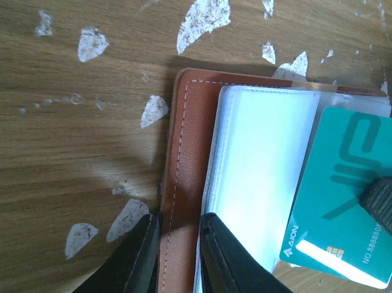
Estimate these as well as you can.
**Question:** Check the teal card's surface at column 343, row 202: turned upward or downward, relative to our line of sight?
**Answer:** Downward.

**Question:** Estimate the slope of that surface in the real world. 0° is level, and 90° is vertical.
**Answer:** 51 deg.

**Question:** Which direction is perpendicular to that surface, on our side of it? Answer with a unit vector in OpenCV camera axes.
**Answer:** (-0.24, 0.17, -0.96)

